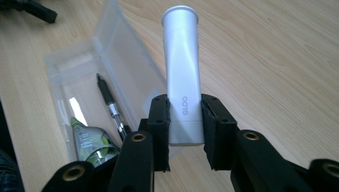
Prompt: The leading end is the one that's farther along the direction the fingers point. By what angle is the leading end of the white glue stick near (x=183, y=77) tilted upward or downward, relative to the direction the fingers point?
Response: up by 58°

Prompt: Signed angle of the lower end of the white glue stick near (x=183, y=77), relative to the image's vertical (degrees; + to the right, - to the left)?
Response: 4

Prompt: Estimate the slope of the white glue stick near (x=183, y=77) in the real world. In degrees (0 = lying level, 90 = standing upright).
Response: 13°

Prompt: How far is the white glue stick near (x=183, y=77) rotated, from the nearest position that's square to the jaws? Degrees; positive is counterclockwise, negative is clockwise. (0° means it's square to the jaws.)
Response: 4

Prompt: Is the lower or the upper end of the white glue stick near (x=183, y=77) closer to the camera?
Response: lower

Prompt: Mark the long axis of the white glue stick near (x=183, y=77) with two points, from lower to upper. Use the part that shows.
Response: (x=188, y=145) and (x=177, y=5)

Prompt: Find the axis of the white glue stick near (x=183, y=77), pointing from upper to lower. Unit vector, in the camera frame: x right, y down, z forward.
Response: x=0.05, y=0.97, z=-0.25

